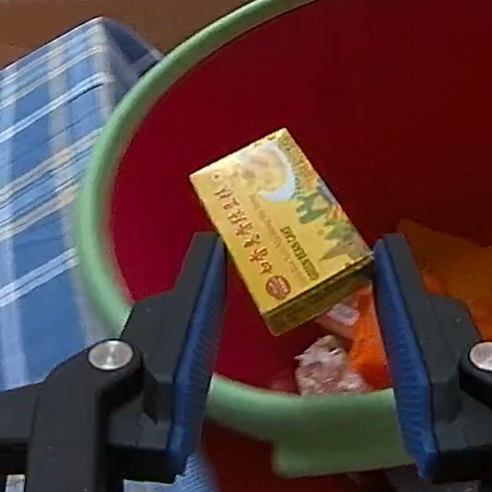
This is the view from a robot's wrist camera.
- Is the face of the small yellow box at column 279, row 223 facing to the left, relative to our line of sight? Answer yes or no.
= yes
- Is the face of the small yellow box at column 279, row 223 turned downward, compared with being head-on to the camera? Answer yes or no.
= no
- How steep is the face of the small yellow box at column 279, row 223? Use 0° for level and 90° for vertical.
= 15 deg
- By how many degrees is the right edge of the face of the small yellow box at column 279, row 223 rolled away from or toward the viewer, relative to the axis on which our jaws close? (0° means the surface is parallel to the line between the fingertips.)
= toward by 7 deg
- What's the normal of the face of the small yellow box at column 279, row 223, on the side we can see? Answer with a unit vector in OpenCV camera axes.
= x=-0.19, y=-0.42, z=-0.89
